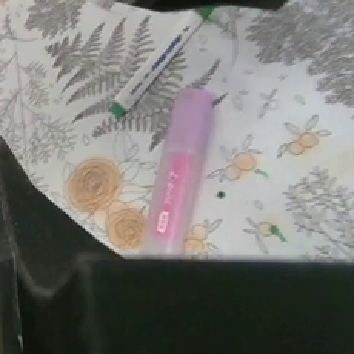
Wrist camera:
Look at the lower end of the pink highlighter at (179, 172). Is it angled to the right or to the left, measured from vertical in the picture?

Left.

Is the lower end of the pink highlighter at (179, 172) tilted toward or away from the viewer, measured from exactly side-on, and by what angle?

17 deg toward.

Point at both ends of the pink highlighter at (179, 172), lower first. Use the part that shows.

(160, 258) and (197, 88)

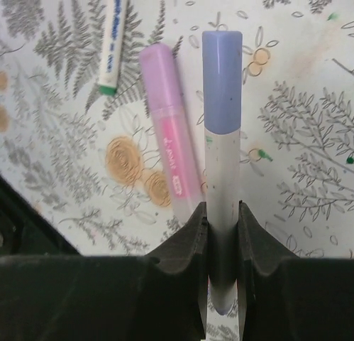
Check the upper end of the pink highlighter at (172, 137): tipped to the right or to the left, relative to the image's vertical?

Left.

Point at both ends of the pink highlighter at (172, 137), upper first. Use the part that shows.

(151, 44) and (192, 221)

